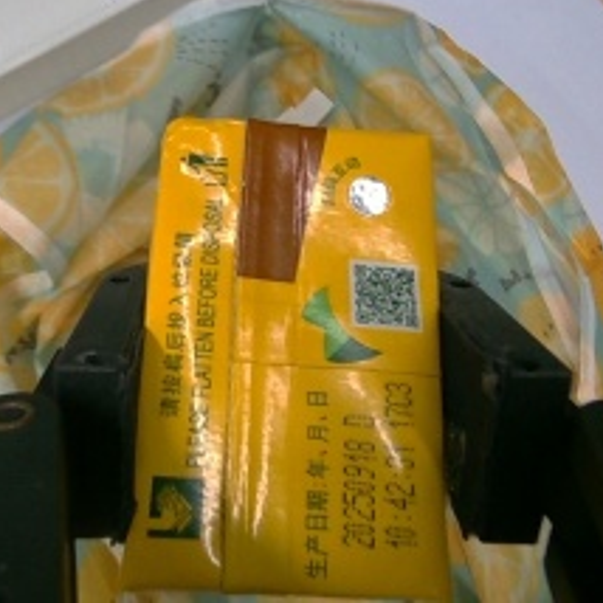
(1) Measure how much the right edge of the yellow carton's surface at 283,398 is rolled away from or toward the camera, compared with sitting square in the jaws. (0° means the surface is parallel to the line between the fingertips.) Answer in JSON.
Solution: {"direction": "none", "degrees": 0}
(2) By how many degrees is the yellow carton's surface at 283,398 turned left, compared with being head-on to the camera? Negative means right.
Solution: -6
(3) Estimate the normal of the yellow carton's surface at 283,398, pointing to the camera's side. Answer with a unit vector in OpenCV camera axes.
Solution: (0.14, -0.26, -0.96)
